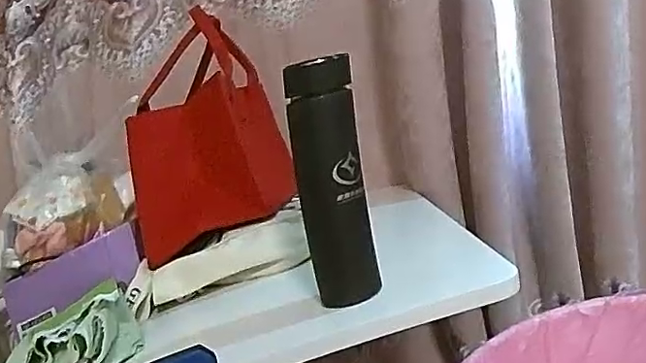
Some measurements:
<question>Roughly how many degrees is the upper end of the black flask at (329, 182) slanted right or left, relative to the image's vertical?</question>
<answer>Left by 10°.</answer>
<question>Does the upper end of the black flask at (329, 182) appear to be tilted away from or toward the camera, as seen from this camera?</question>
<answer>Toward the camera.</answer>
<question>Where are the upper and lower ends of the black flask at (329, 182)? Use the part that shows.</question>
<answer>(312, 58) and (355, 305)</answer>
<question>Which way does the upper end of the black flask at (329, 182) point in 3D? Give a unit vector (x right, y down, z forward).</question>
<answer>[-0.22, -0.96, -0.14]</answer>
